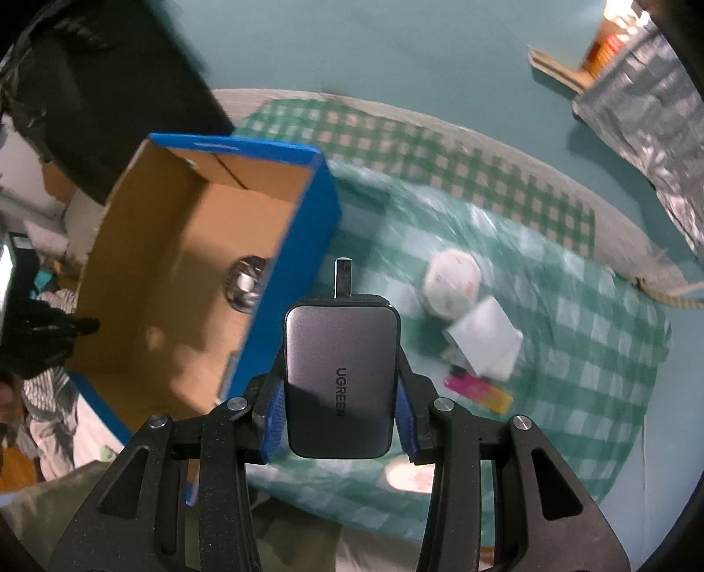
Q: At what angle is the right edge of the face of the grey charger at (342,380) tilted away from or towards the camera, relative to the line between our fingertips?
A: 3 deg towards.
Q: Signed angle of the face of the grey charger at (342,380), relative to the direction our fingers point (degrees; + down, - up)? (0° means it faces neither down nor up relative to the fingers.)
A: -13
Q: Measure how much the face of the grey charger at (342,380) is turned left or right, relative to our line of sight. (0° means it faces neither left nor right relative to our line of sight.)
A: 3 deg left.
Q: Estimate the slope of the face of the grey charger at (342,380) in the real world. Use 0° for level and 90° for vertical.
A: 14 deg.
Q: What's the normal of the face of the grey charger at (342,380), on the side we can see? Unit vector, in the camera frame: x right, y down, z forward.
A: [-0.01, 0.05, -1.00]
